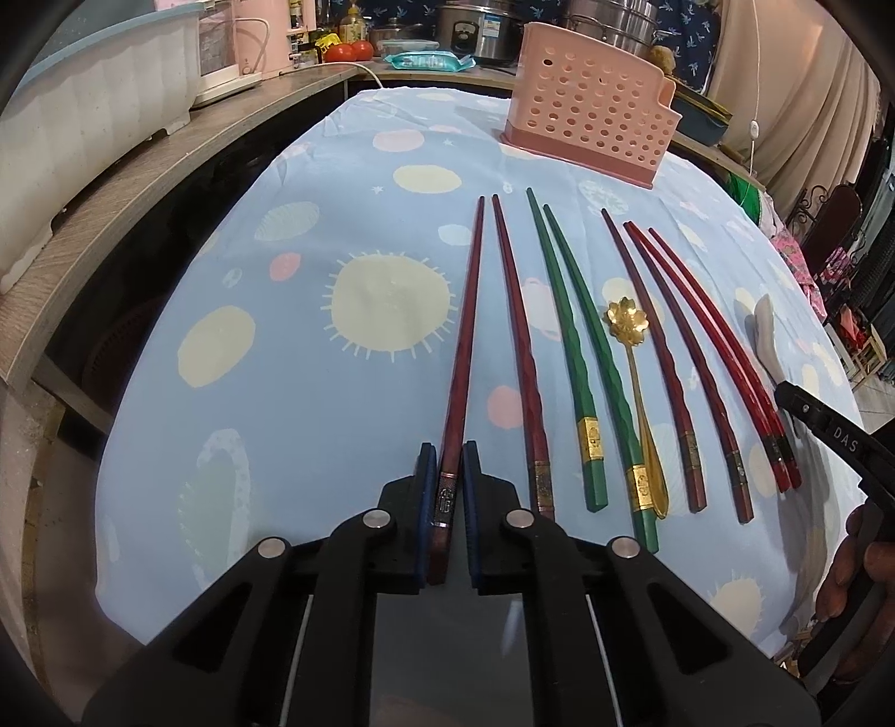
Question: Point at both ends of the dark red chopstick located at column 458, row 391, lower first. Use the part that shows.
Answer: column 433, row 585 and column 481, row 196

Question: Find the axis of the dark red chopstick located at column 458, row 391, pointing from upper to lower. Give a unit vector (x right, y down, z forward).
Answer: (-0.12, 0.81, -0.57)

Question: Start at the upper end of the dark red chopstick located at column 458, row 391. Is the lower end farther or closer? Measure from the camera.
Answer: closer

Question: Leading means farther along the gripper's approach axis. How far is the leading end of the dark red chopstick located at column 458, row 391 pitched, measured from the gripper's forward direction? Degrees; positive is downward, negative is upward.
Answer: -40

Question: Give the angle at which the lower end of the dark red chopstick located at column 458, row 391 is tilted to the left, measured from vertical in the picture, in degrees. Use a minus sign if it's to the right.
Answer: 7

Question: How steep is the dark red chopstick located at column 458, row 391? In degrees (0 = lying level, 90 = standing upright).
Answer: 2°

